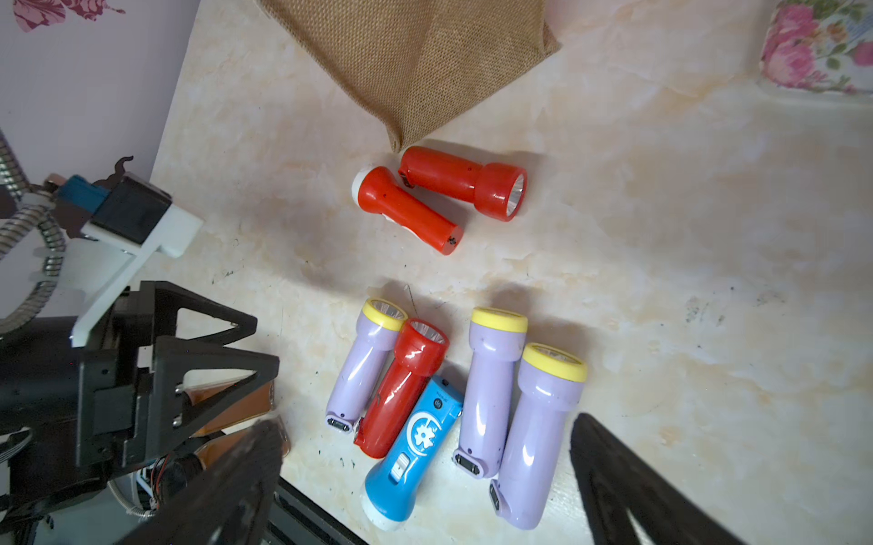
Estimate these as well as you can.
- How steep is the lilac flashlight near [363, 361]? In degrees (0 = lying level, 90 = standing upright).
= 7 degrees
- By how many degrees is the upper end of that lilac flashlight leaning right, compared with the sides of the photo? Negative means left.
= 22
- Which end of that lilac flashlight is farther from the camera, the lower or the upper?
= lower
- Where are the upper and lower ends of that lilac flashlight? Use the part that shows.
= [387, 301] and [336, 430]
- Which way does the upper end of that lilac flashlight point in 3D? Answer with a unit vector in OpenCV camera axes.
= x=0.40, y=-0.90, z=-0.17
